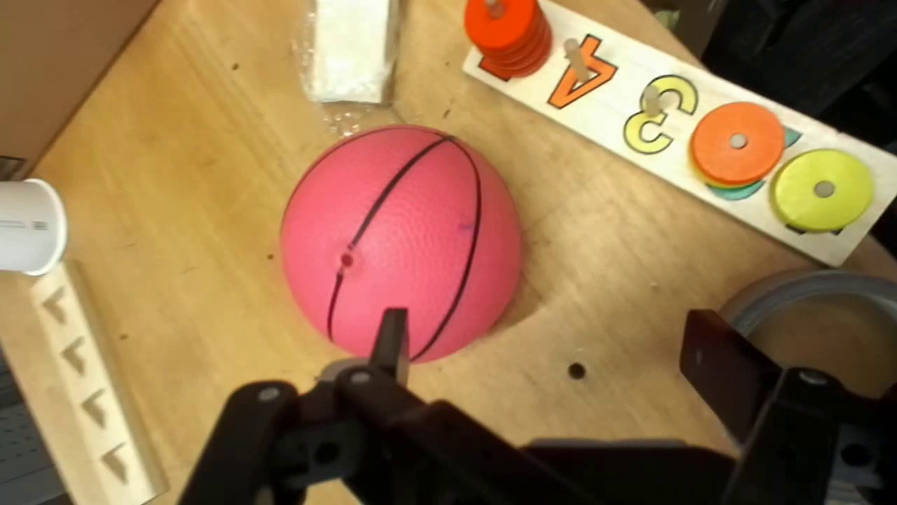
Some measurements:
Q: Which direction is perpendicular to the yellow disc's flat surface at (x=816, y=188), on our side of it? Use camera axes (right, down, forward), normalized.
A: (-0.37, 0.01, -0.93)
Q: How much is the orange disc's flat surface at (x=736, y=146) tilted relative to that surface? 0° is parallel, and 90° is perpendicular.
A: 1°
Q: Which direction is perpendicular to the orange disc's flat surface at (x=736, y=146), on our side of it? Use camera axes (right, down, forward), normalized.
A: (-0.39, 0.01, -0.92)
